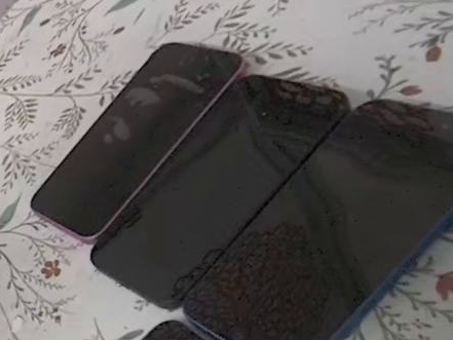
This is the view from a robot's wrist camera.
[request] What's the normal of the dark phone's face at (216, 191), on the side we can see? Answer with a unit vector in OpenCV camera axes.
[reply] x=-0.30, y=-0.61, z=-0.73
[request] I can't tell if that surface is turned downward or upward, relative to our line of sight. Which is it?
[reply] Upward.
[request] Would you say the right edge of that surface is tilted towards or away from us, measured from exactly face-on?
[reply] Towards us.
